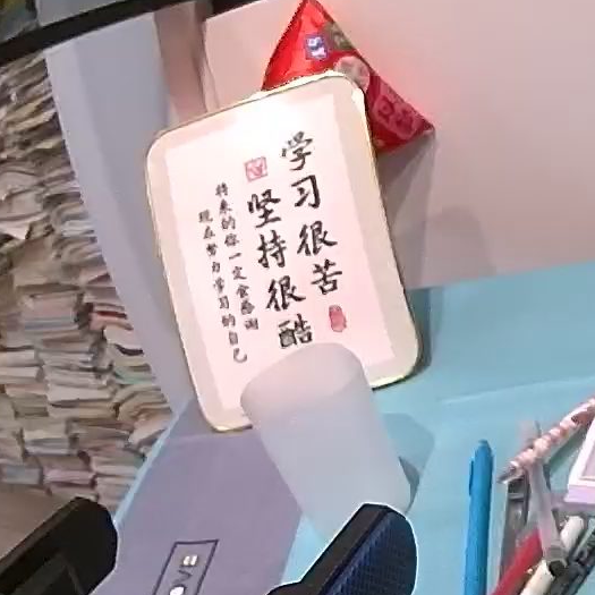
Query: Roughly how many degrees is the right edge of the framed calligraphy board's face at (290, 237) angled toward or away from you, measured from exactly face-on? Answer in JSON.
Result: {"direction": "toward", "degrees": 14}
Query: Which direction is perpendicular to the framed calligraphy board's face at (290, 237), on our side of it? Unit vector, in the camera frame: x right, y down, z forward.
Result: x=-0.24, y=0.01, z=-0.97
